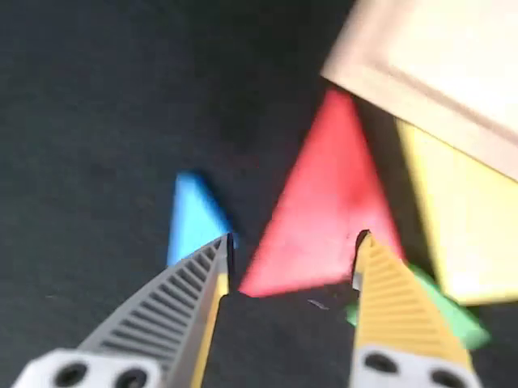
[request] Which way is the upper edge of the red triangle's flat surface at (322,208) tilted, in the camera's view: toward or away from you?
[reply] Toward me
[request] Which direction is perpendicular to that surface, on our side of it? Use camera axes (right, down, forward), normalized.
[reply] [-0.22, 0.32, -0.92]
